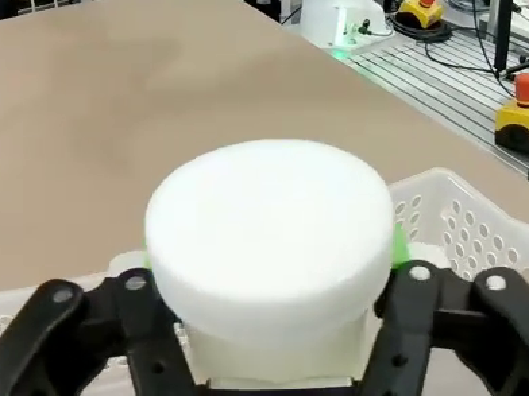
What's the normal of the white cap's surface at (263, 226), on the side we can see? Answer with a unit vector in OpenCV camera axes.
x=-0.06, y=-0.74, z=-0.67

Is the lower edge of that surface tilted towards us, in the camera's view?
Yes

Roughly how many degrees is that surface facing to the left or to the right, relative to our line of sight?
Left by 5 degrees

